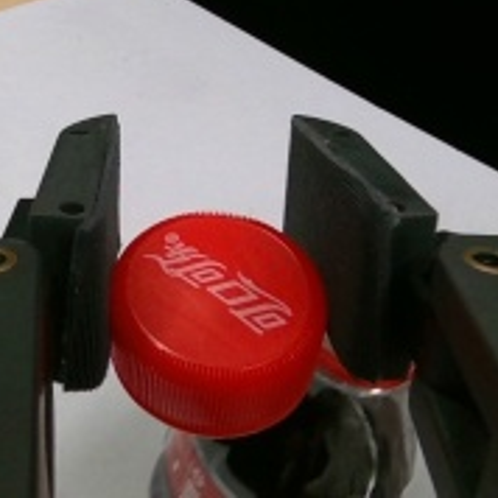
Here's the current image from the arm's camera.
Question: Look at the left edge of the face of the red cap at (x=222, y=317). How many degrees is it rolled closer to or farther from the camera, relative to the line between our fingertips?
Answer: closer by 2 degrees

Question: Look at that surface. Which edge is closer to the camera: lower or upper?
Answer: lower

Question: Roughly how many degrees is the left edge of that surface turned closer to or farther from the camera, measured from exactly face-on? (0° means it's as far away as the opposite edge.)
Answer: closer by 8 degrees

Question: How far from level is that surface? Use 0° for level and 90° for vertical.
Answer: 9 degrees

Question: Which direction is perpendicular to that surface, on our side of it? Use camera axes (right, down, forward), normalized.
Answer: x=0.13, y=-0.71, z=-0.69

